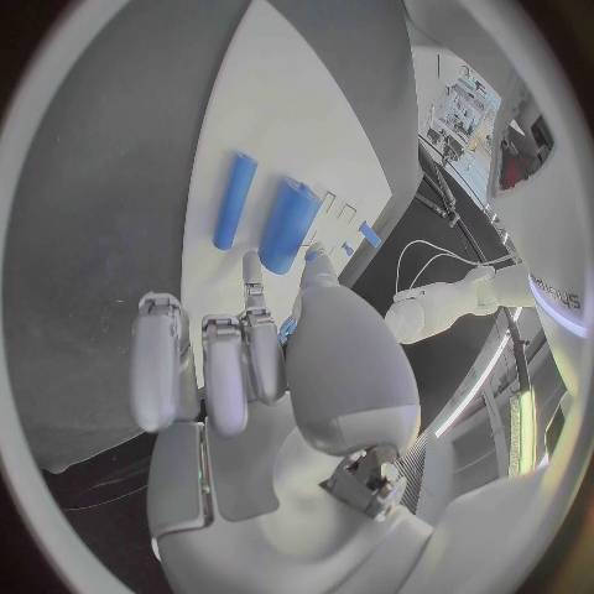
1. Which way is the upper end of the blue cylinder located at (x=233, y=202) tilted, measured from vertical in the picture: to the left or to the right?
Right
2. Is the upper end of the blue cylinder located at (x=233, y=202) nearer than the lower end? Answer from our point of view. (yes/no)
Yes
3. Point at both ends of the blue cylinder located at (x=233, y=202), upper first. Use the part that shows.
(x=248, y=156) and (x=220, y=249)
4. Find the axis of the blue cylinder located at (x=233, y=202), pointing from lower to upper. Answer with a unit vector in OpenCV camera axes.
[0.50, -0.68, -0.53]
